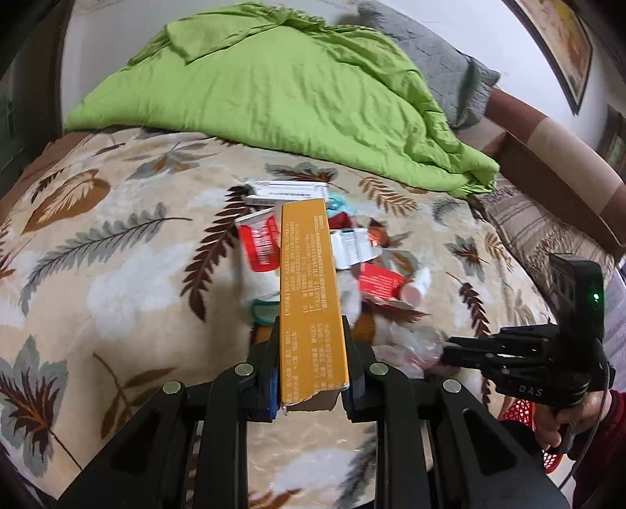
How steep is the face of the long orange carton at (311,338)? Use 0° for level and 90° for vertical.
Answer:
24 degrees.
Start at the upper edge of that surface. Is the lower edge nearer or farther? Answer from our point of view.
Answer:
Nearer.
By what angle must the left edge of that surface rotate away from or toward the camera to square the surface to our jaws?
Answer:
Turn it 8 degrees toward the camera.
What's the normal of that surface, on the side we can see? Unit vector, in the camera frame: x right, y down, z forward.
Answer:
x=-0.11, y=-0.70, z=-0.70
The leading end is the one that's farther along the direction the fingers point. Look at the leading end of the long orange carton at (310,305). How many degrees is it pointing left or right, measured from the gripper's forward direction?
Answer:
4 degrees left.
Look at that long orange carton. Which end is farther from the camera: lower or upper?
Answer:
The upper end.
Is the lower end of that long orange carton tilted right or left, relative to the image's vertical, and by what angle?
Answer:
4 degrees right.
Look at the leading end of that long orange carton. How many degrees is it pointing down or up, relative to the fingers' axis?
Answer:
32 degrees up.
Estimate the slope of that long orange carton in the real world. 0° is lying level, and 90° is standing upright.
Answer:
0 degrees.
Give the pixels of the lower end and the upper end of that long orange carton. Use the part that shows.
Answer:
(318,410) and (303,199)
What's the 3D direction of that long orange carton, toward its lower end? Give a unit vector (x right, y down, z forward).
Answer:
x=0.07, y=0.71, z=-0.70
